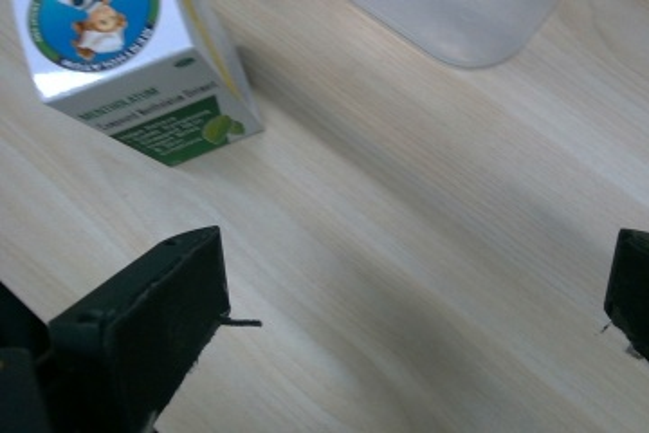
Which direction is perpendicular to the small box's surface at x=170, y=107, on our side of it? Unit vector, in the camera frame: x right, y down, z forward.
x=0.38, y=0.90, z=-0.22

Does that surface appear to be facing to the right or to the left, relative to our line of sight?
to the right

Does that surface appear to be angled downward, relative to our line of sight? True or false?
true

